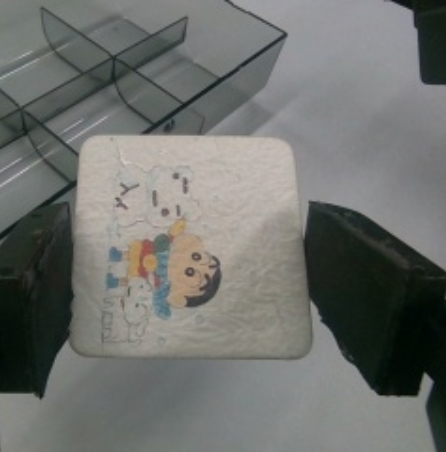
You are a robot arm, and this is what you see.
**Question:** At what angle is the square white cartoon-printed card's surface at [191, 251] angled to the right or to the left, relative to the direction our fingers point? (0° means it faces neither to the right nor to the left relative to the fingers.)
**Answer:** 1 deg to the left.

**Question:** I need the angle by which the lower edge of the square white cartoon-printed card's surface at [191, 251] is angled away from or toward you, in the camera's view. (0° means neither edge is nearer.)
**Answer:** 13 deg toward me.

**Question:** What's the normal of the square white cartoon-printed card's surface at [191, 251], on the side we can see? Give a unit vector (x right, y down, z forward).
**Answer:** [0.16, -0.28, -0.95]

